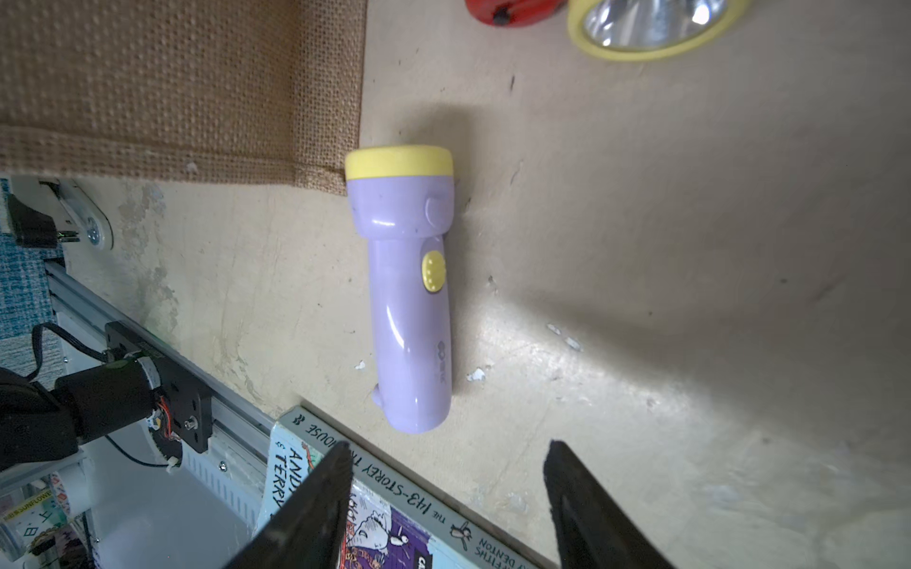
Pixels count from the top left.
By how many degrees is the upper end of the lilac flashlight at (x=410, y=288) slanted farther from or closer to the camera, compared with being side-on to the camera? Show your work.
Ends: upper (x=397, y=145); lower (x=423, y=433)
Axis, lower to upper (right, down, forward): (-0.05, -0.95, -0.30)
Result: 21° closer
